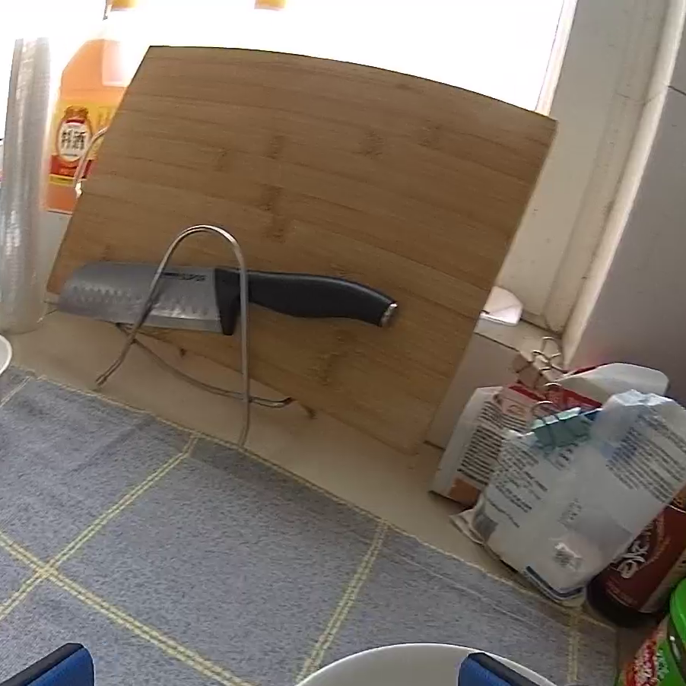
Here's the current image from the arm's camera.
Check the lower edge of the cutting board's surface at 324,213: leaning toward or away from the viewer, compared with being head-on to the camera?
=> Toward
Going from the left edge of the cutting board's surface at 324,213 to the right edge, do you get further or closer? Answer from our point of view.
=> Closer
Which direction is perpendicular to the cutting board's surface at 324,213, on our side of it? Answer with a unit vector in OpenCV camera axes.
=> x=-0.30, y=-0.12, z=-0.95
